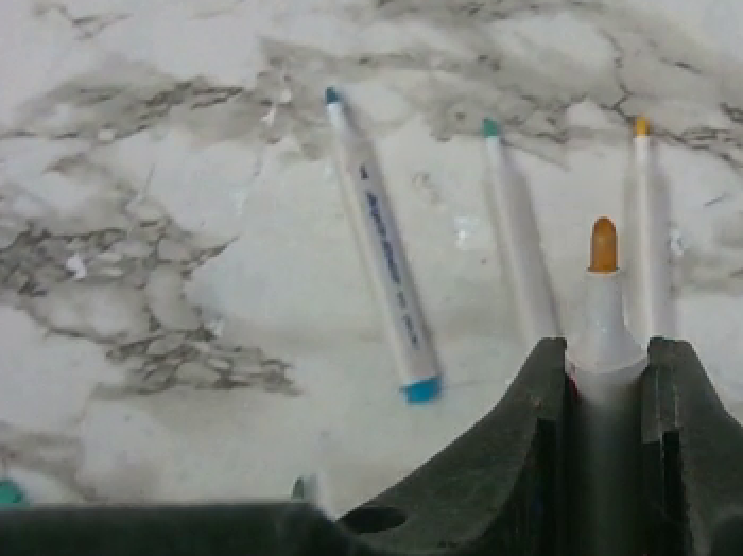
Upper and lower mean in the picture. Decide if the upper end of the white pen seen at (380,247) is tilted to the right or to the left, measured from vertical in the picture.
To the left.

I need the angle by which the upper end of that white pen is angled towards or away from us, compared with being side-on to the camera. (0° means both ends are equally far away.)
Away from us by 3 degrees.

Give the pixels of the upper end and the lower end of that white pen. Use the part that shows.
(331,87) and (428,401)

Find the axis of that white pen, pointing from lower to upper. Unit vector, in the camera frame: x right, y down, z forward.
x=-0.29, y=-0.96, z=0.02

